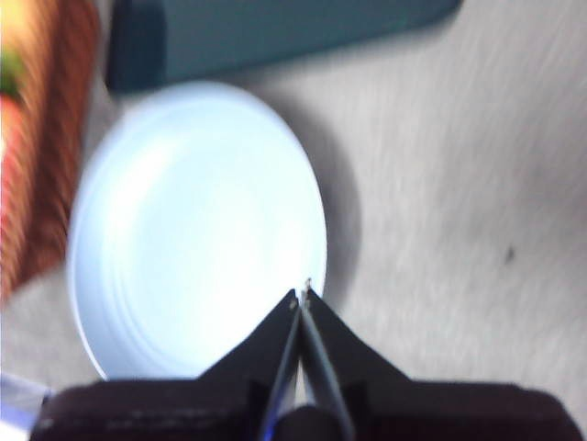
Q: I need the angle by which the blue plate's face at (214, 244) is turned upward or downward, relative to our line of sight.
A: 4° up
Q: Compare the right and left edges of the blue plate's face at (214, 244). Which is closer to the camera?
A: right
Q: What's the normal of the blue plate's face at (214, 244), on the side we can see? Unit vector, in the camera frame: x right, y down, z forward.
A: x=-0.50, y=-0.10, z=-0.86
